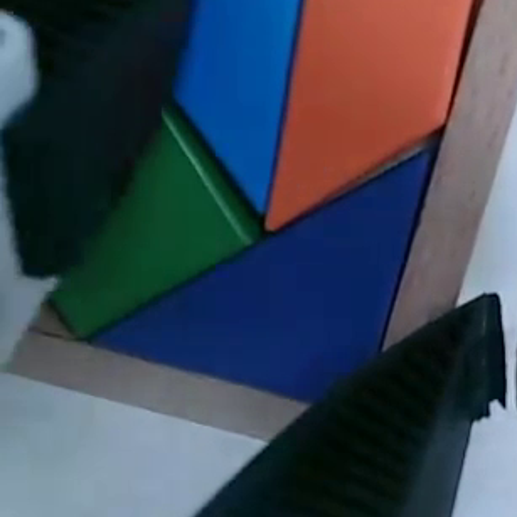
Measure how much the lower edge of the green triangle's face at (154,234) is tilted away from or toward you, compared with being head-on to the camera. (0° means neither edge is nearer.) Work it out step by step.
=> Normal (right, down, forward): [-0.38, 0.28, -0.88]
Result: 17 degrees away.
